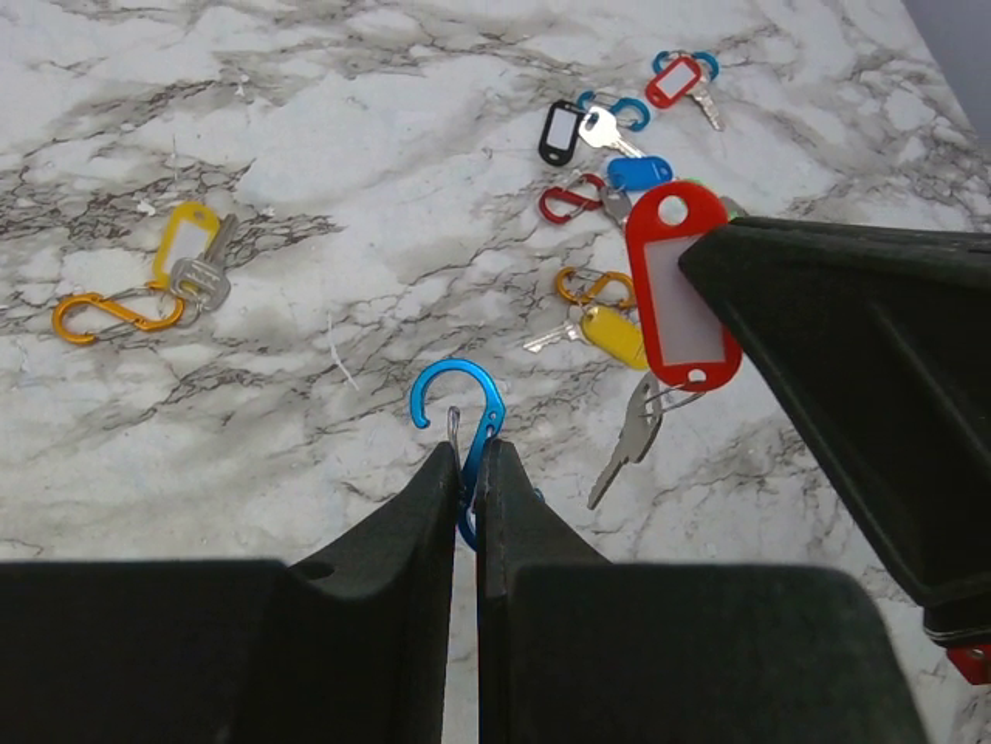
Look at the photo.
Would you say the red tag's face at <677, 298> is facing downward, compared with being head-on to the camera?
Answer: Yes.
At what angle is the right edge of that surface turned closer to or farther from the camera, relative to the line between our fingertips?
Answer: Closer by 22 deg.
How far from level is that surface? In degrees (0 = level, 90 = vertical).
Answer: 58 deg.
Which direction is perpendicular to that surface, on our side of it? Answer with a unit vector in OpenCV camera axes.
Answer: [-0.38, 0.39, -0.84]
